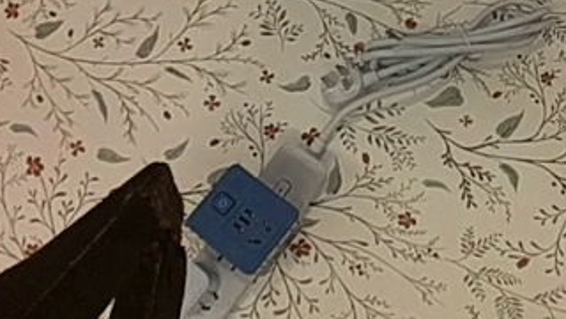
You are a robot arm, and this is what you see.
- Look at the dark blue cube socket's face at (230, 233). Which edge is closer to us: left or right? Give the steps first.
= Normal (right, down, forward): x=-0.09, y=-0.20, z=-0.98
Result: Right.
